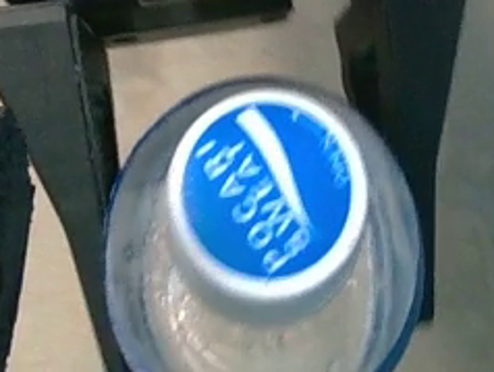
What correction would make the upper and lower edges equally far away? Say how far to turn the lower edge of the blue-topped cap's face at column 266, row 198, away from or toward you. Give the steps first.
Normal (right, down, forward): (0.00, -0.11, -0.99)
Result: Turn it away from me by 6 degrees.
